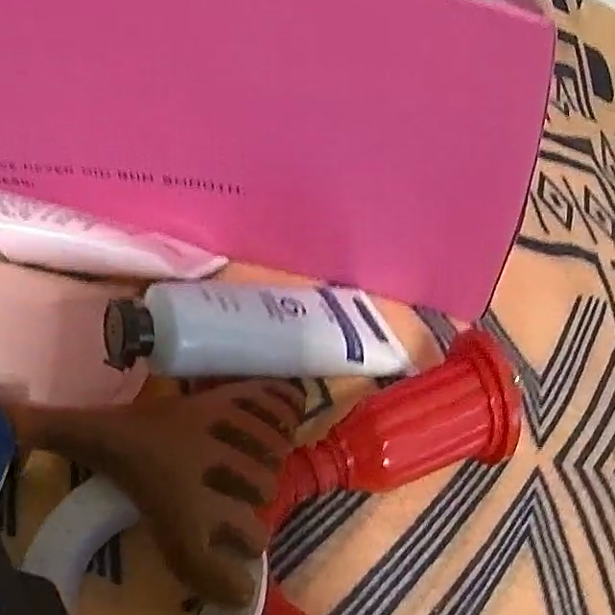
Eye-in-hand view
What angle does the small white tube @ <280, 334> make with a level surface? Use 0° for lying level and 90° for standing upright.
23 deg
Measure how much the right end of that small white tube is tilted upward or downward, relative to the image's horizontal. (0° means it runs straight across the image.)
5 deg down
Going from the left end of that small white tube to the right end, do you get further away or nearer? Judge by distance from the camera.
Further away
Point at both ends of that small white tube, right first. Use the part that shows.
<414, 348> and <142, 322>
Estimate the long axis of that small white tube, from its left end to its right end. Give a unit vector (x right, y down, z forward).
(0.76, 0.08, 0.64)
